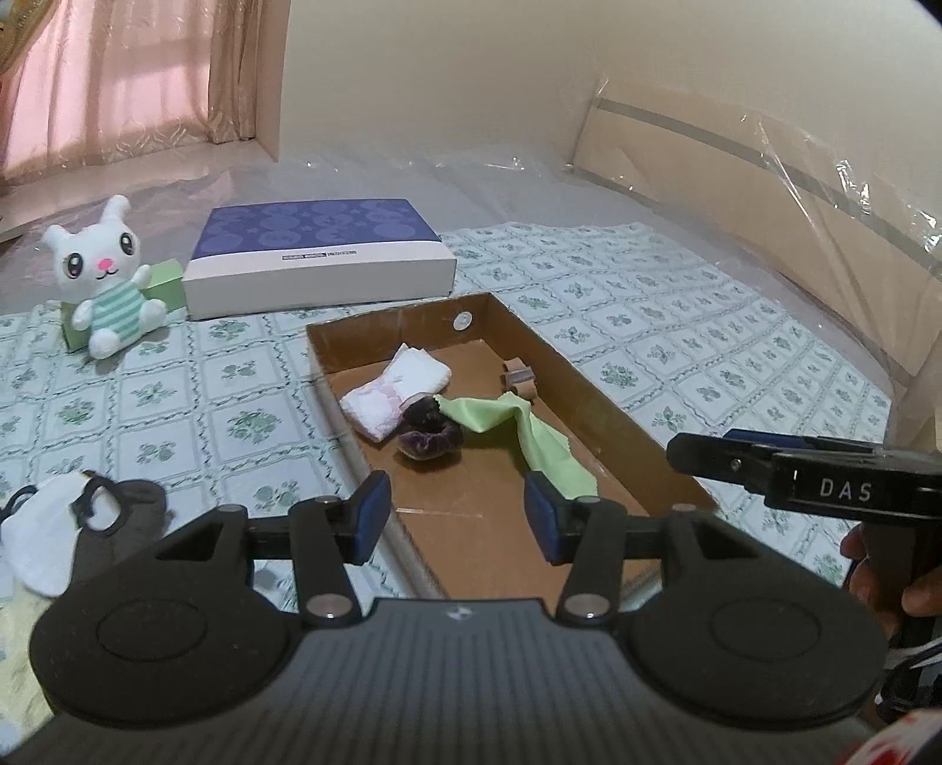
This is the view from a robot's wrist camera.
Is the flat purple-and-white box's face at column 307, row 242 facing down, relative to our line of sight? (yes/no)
No.
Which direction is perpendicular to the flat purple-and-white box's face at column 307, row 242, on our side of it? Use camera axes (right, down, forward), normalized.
[0.17, -0.75, -0.64]
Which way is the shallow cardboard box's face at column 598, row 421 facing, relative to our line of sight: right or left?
Left.
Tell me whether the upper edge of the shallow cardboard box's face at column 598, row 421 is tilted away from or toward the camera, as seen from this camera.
Toward.
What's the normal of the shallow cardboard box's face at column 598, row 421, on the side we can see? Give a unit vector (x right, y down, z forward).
[-0.84, 0.24, -0.48]
